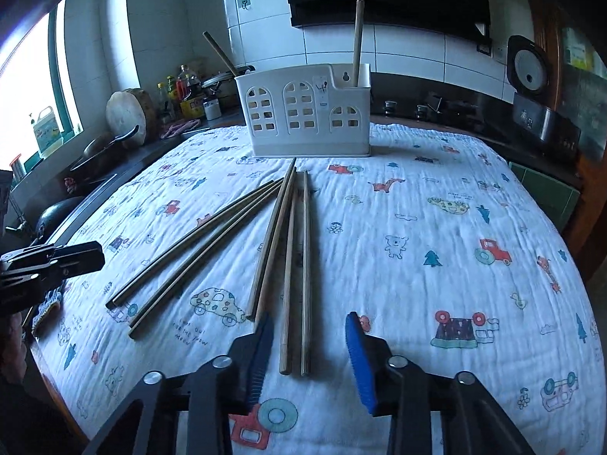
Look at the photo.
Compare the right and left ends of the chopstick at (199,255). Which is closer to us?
The left end.
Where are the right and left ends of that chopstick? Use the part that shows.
(279,184) and (127,332)
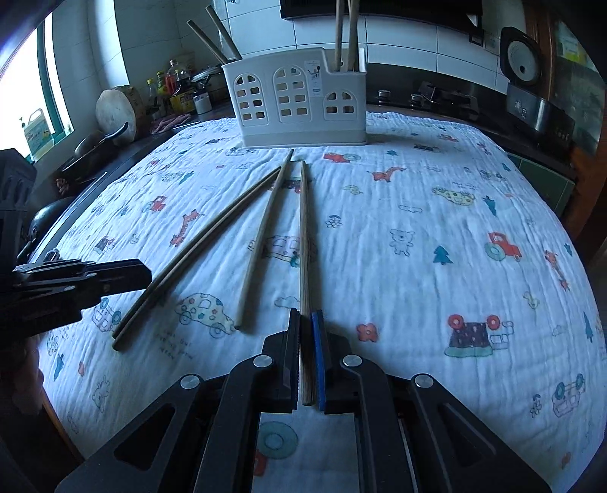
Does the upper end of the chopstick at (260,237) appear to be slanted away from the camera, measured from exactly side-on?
Yes.
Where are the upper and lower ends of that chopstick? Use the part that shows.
(290,148) and (235,328)
